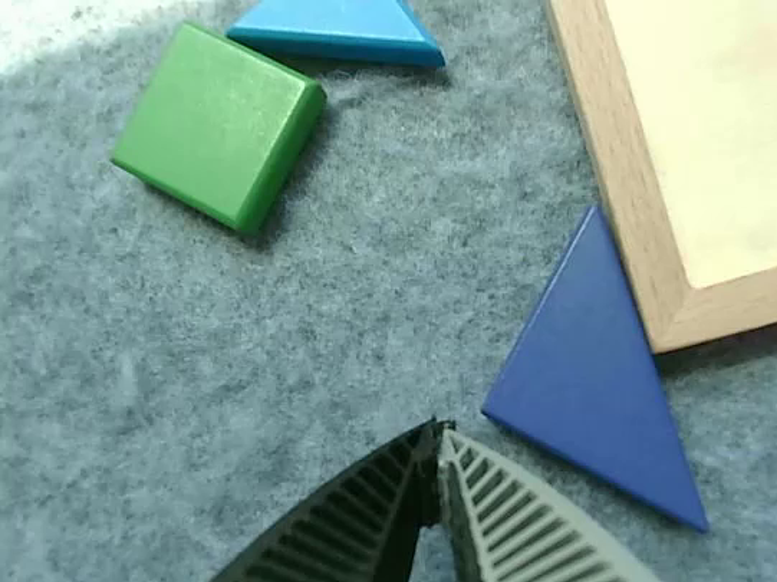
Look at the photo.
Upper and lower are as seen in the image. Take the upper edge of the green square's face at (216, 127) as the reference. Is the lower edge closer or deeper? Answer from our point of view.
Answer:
Closer
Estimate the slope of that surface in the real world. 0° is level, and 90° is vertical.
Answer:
1°
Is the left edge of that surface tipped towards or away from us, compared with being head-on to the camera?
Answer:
Away
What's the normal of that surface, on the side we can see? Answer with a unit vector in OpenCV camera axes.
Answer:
(-0.24, -0.12, -0.96)
